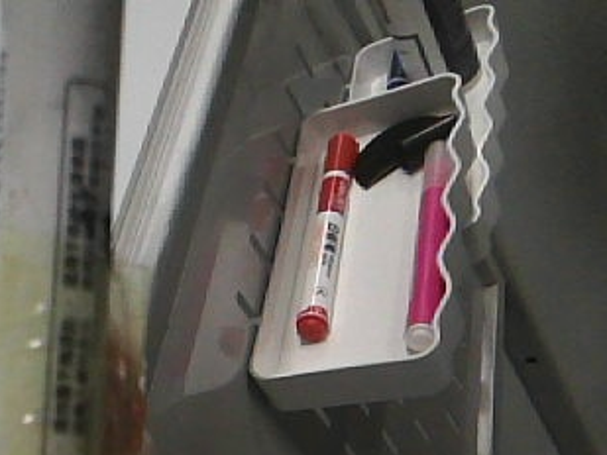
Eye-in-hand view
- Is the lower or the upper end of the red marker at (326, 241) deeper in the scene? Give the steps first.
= Ends: lower (312, 343); upper (341, 134)
Axis, upper to lower (right, down, forward): x=-0.08, y=0.65, z=-0.75
Result: The upper end.
